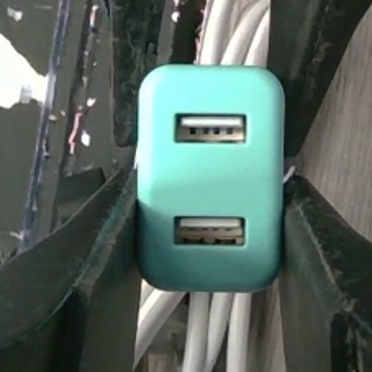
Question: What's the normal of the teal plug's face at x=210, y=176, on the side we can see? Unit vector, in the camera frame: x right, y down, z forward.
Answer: x=-0.05, y=0.10, z=-0.99

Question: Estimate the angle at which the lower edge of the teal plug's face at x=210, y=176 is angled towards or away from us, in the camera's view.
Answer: 5° away from us

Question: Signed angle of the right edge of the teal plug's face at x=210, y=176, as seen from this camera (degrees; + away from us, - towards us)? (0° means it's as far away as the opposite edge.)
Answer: -1

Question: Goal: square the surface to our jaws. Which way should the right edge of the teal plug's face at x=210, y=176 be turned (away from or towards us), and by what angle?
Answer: 0°

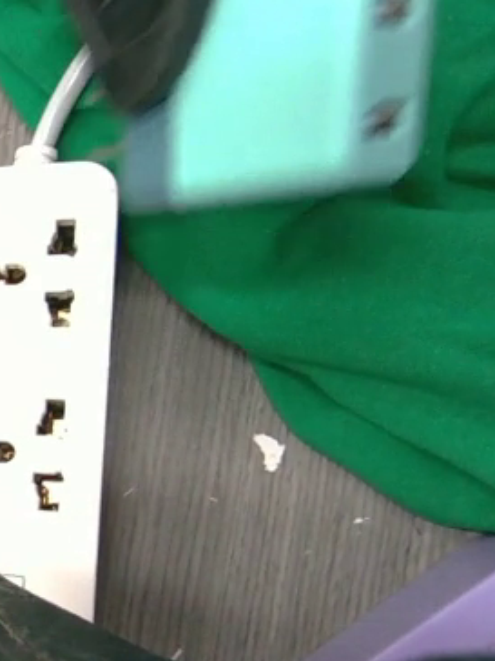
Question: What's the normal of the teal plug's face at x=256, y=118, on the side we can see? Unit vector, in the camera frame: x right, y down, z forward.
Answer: x=-0.45, y=0.20, z=-0.87

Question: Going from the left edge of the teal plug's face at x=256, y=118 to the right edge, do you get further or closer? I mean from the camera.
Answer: closer

